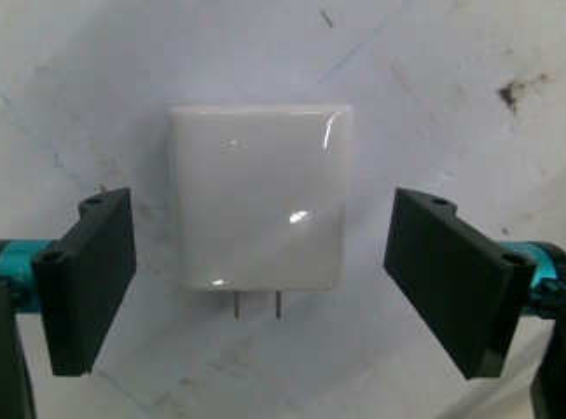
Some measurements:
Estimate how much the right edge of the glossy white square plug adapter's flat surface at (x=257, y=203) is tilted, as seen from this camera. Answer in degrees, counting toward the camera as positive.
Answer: -1
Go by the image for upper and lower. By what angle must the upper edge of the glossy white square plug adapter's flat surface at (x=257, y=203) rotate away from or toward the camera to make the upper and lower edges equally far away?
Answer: Turn it 14° away from the camera.
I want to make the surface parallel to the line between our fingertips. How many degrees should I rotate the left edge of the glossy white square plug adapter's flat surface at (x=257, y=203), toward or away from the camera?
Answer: Turn it 3° toward the camera.
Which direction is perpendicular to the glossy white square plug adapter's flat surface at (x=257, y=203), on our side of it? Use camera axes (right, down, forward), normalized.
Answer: [0.08, 0.25, -0.96]
